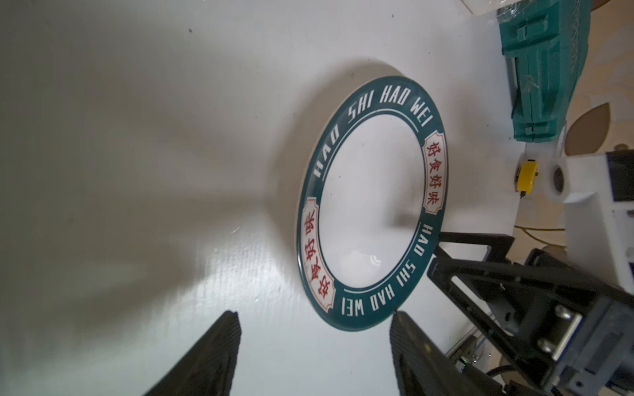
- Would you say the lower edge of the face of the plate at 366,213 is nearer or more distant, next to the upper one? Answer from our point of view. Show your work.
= Normal (right, down, forward): [0.61, 0.19, -0.77]
Result: more distant
